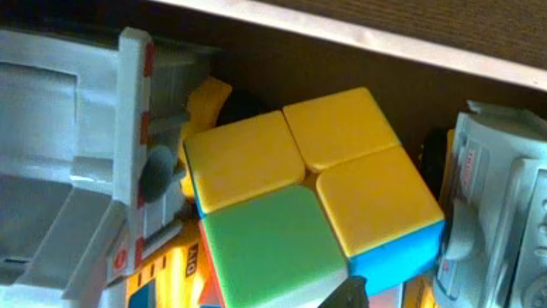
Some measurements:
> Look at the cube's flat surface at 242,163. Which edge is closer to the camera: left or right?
The right edge.
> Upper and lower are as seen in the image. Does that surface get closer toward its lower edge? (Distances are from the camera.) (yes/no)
Yes.
